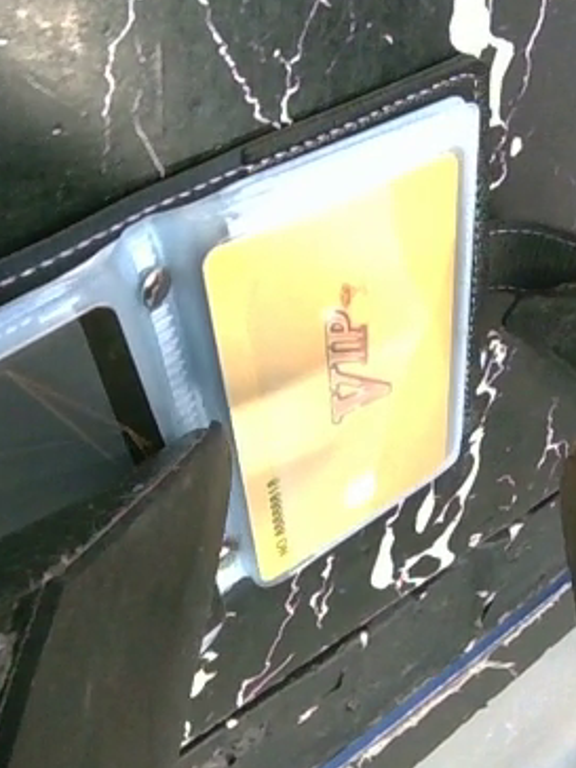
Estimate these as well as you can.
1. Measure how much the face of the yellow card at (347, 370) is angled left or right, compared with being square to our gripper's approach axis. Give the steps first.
Normal (right, down, forward): x=0.56, y=0.50, z=-0.66
Fingers: x=0.09, y=-0.79, z=0.60
Result: right by 41°
